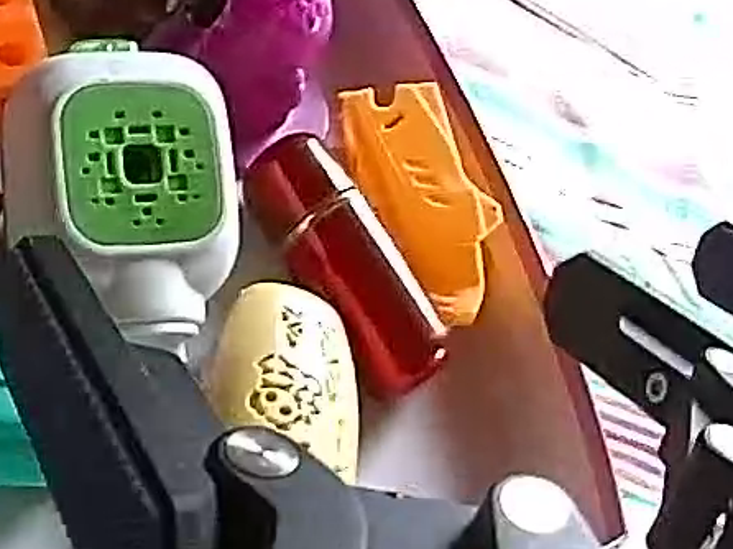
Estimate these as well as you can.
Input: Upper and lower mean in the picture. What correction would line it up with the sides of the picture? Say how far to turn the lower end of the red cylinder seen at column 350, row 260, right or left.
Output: turn it 35° left
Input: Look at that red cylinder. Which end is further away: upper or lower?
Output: the upper end
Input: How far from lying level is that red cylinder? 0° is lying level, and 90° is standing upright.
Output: 2°
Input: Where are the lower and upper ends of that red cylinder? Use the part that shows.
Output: column 429, row 376 and column 267, row 146
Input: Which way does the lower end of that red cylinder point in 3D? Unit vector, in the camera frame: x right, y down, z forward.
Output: [0.59, 0.78, -0.20]
